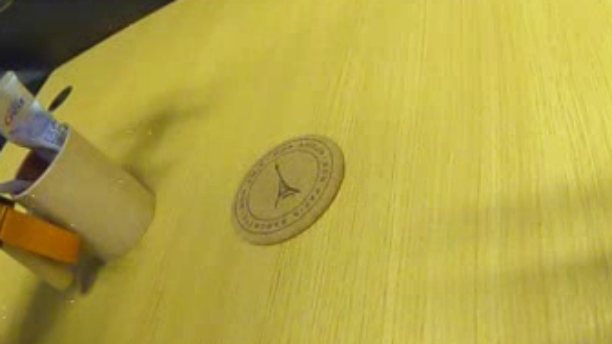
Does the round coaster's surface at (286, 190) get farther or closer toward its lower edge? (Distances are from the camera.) Closer
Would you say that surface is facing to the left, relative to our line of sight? Yes
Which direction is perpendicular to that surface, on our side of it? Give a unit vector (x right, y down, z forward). [-0.58, -0.56, -0.59]
